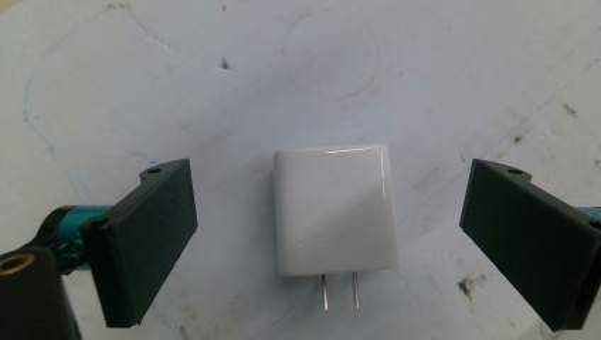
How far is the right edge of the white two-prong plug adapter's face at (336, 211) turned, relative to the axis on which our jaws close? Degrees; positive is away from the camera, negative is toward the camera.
-2

